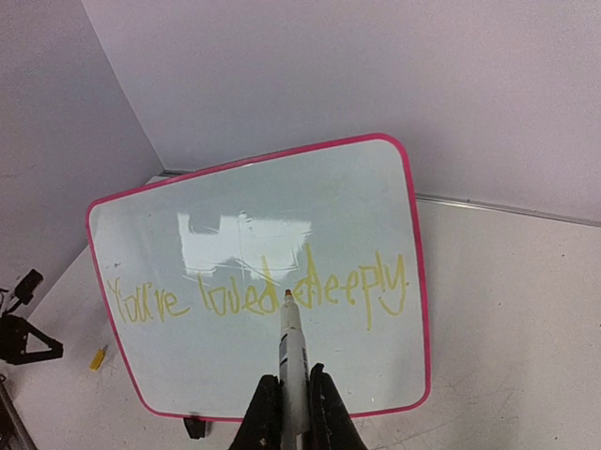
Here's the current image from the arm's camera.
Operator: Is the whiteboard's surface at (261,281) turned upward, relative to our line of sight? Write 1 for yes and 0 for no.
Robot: 0
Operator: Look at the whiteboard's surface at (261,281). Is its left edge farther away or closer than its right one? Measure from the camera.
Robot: Farther away
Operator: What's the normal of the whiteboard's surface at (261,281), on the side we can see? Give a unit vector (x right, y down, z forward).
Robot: (-0.16, 0.14, -0.98)
